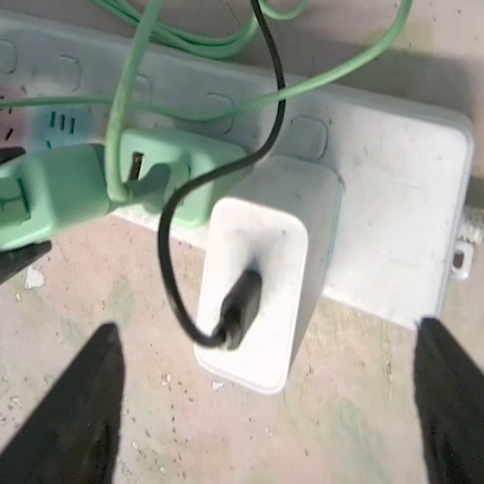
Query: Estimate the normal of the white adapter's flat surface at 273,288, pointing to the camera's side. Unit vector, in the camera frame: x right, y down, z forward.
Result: [-0.40, 0.37, -0.84]
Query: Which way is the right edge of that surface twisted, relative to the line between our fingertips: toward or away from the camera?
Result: toward the camera
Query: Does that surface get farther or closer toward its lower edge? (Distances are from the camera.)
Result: farther
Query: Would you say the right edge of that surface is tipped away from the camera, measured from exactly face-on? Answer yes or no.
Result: no
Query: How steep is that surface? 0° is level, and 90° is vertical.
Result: 2 degrees
